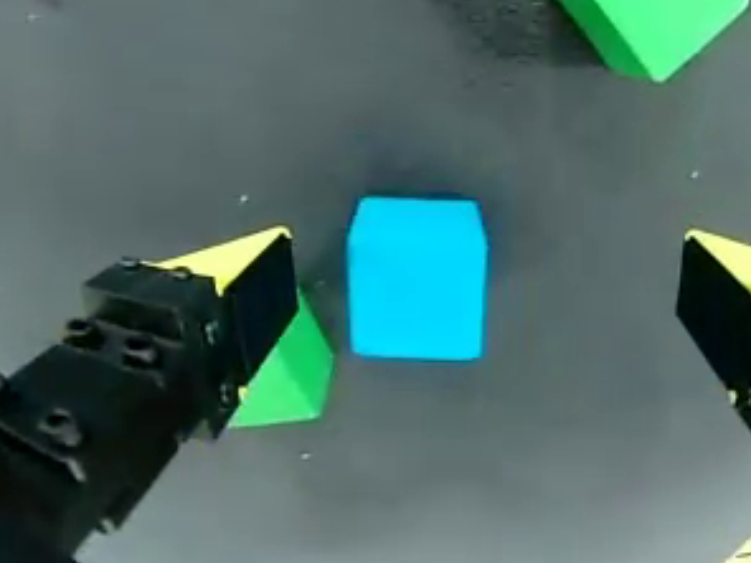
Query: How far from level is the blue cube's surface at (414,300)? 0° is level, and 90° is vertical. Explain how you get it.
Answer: Normal (right, down, forward): x=-0.12, y=0.36, z=-0.93
Up: x=-0.11, y=0.48, z=-0.87
Result: 8°.
